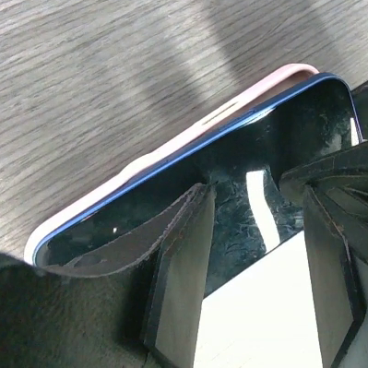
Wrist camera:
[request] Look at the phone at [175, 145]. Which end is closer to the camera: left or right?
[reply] Left.
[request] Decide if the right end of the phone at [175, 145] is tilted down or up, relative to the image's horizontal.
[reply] Up.
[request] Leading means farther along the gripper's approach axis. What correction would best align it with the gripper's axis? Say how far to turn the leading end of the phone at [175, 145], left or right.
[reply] Turn it left by 50°.
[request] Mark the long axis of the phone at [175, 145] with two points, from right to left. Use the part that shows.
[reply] [311, 60] and [14, 245]
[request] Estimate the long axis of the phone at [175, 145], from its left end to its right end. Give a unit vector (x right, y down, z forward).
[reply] (0.82, -0.56, 0.14)
